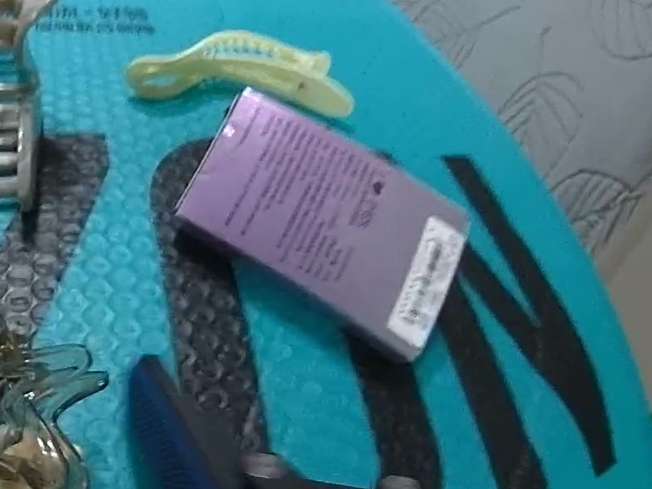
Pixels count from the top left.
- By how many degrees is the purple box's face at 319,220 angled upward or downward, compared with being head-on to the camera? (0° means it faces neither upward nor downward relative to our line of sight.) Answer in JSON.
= {"direction": "up", "degrees": 16}
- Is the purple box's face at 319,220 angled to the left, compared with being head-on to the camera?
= no
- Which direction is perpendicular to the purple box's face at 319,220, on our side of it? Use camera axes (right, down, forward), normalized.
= x=0.19, y=-0.24, z=-0.95
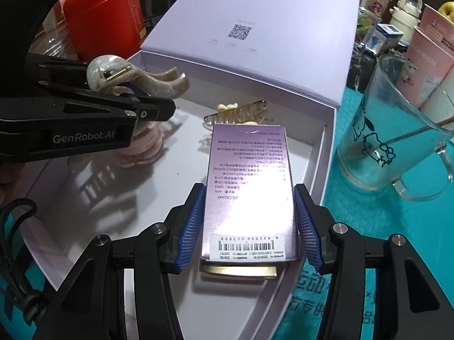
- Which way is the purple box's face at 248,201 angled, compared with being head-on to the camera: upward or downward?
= up
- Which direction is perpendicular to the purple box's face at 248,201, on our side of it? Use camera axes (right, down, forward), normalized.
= x=-0.02, y=-0.49, z=-0.87
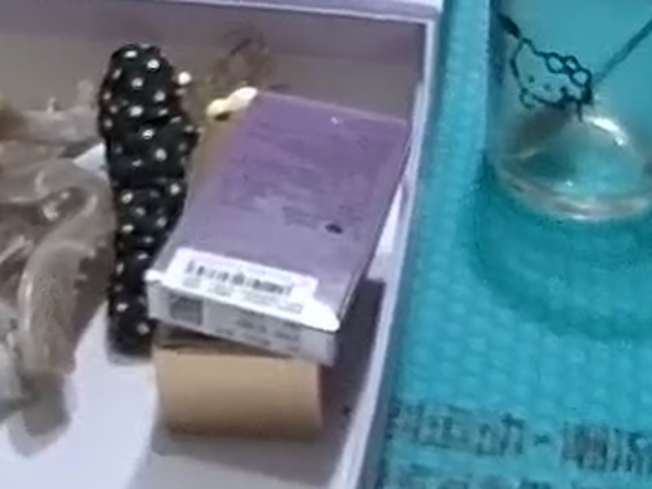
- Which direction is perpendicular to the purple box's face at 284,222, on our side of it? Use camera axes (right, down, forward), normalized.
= x=0.06, y=-0.74, z=-0.67
